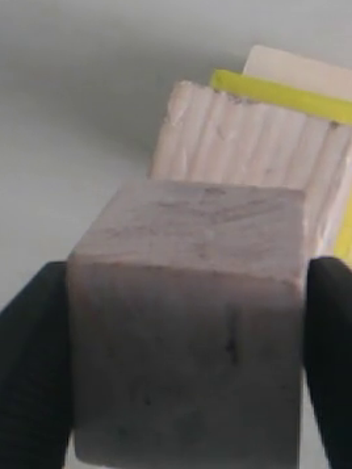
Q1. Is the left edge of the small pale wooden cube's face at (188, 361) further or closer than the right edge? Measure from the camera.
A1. Further.

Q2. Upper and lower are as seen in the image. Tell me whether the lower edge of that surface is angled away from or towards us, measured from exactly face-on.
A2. Away from us.

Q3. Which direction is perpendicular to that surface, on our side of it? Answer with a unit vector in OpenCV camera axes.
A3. x=-0.20, y=0.36, z=-0.91

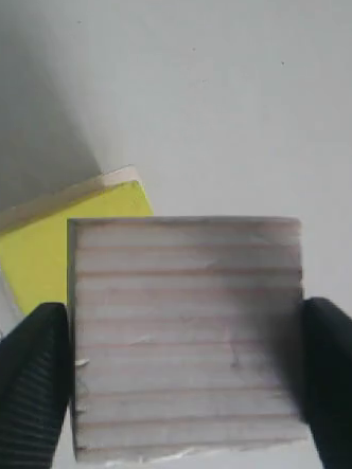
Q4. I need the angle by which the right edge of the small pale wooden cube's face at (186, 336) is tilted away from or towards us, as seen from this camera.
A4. Away from us by 12 degrees.

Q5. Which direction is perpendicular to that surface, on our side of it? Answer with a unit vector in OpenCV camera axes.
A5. x=0.19, y=-0.03, z=-0.98

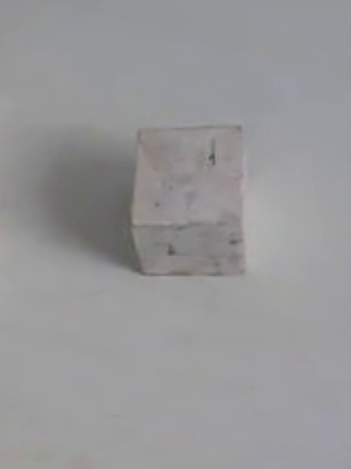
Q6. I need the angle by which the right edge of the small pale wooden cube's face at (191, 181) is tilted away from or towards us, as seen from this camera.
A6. Towards us by 5 degrees.

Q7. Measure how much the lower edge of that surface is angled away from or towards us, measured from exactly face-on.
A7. Towards us by 31 degrees.

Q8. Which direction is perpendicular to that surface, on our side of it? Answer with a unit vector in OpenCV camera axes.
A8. x=-0.10, y=-0.46, z=-0.88

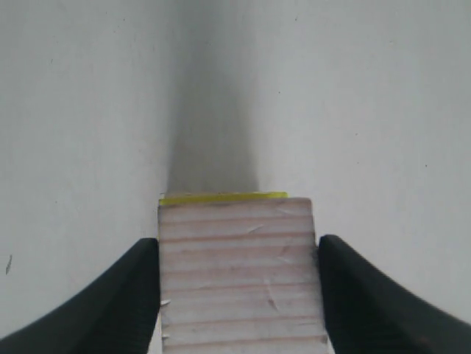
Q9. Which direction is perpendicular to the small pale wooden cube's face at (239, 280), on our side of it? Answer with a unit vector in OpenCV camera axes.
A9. x=0.12, y=-0.15, z=-0.98

